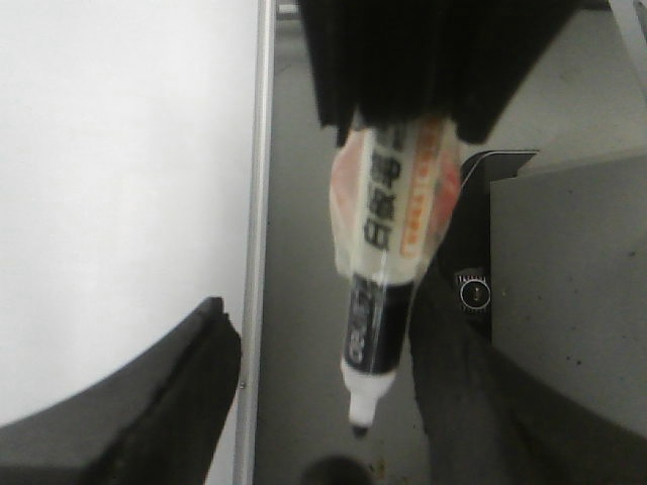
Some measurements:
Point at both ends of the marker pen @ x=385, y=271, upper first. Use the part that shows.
x=408, y=117 and x=360, y=435
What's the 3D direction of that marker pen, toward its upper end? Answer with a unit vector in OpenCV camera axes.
(0.06, -0.85, -0.53)
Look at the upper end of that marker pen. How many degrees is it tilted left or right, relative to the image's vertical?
Right by 8°.
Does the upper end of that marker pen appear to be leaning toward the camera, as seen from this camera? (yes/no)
Yes.
